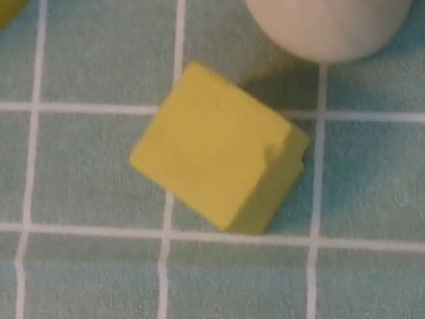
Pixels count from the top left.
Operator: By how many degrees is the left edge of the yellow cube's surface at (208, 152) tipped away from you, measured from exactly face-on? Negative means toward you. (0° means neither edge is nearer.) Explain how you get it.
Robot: Normal (right, down, forward): [-0.32, -0.13, -0.94]
Result: 19
